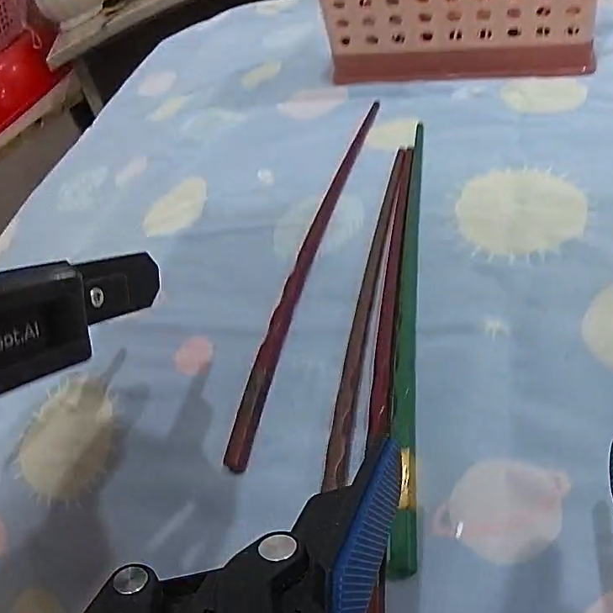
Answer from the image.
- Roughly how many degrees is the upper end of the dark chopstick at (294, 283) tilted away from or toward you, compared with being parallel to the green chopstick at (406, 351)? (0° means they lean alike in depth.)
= 4 degrees toward
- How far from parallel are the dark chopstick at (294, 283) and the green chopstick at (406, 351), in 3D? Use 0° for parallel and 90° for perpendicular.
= 8 degrees
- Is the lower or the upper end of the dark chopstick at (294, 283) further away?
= Upper
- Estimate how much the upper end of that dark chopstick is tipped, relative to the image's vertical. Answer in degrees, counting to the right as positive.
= 22
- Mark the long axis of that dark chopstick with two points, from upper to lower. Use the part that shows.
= (377, 102) and (231, 471)
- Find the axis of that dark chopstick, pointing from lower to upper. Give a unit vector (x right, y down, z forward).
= [0.28, -0.77, 0.57]
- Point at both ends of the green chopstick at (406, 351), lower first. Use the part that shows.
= (407, 579) and (419, 123)
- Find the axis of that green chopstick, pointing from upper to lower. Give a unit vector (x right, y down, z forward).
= [-0.15, 0.76, -0.63]
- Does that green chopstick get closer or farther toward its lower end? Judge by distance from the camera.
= Closer
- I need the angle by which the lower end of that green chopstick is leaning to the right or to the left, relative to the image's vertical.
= 1 degree left
